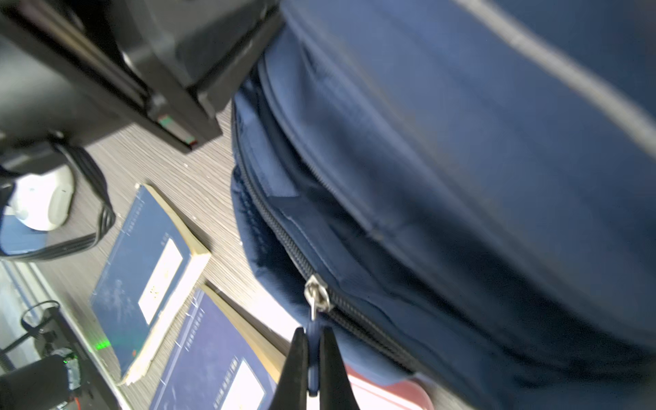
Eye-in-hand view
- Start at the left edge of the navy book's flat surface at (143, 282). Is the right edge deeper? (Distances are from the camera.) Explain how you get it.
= Normal (right, down, forward): x=-0.40, y=-0.08, z=-0.91
Result: no
